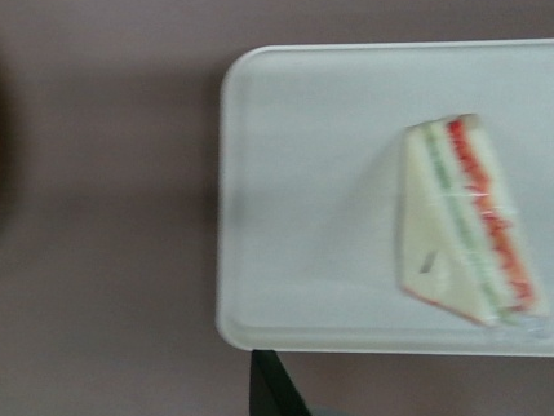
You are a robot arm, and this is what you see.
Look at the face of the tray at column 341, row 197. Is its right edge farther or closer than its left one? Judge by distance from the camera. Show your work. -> Normal (right, down, forward): x=0.15, y=0.40, z=-0.90
Result: Farther
